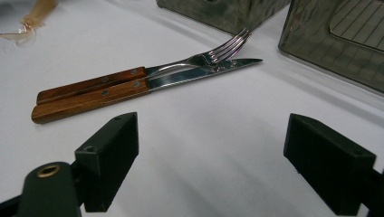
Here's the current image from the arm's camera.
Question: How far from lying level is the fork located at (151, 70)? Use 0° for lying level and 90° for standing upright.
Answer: 3 deg

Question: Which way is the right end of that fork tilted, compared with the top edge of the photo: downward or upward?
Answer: Up

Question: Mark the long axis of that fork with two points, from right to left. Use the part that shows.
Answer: (252, 47) and (34, 99)

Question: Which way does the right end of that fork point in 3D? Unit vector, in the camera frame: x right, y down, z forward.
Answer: x=0.95, y=-0.26, z=0.17

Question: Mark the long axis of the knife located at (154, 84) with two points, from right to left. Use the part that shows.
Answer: (260, 57) and (30, 116)

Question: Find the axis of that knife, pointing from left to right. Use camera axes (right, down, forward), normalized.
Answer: x=0.95, y=-0.27, z=0.16

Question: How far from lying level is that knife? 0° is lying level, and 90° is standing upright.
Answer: 2 deg

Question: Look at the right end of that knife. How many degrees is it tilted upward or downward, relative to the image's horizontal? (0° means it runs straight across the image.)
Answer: 15 deg up

